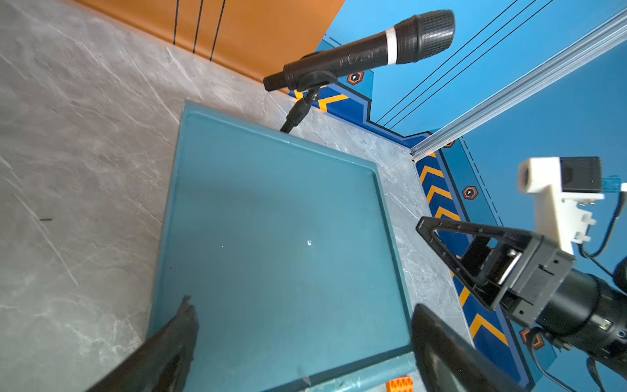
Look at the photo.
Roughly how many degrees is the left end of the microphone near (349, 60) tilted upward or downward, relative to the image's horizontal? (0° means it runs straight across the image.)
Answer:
Downward by 17 degrees
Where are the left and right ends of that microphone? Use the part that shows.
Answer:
(264, 86) and (454, 27)
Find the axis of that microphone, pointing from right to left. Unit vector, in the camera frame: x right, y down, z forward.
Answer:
x=-0.95, y=0.11, z=0.29
